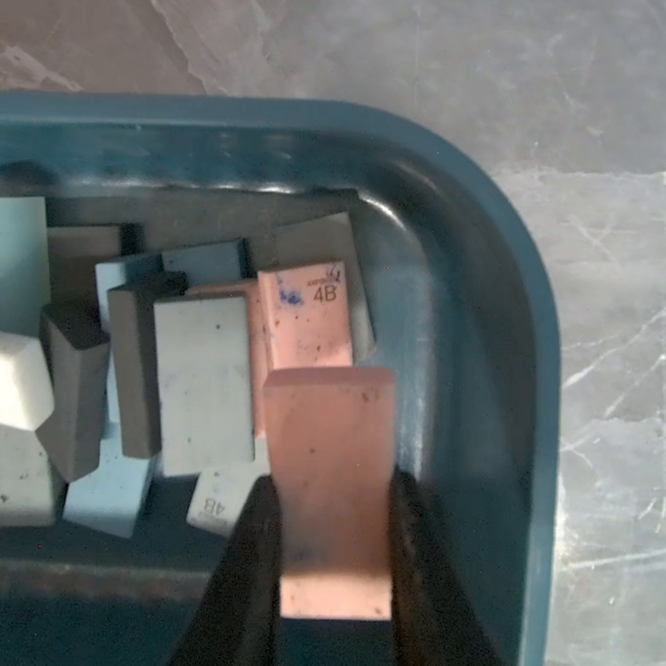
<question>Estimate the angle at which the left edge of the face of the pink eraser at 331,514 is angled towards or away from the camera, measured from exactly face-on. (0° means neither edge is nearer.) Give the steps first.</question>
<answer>Normal (right, down, forward): (-0.02, 0.34, -0.94)
Result: 2 degrees away</answer>
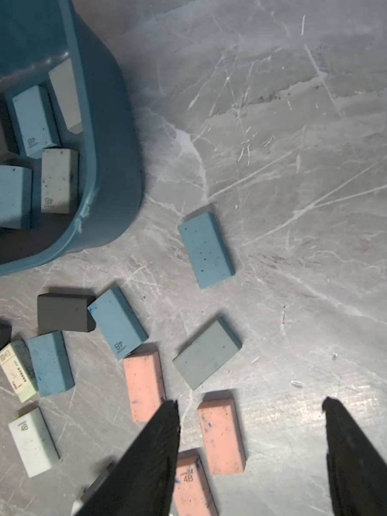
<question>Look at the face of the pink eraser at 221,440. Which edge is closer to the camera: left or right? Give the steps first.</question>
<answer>Normal (right, down, forward): (-0.38, 0.06, -0.92)
Result: right</answer>
